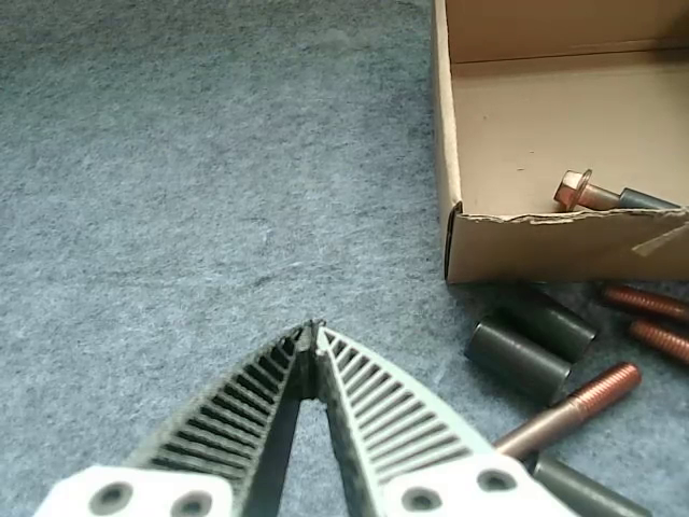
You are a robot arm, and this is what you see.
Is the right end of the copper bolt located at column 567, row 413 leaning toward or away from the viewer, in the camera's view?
Away

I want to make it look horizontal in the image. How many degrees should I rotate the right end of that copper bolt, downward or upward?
Turn it down by 33 deg

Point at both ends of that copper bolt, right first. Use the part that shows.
column 637, row 368 and column 501, row 456

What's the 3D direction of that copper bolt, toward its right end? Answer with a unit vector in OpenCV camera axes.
(0.87, -0.44, 0.21)

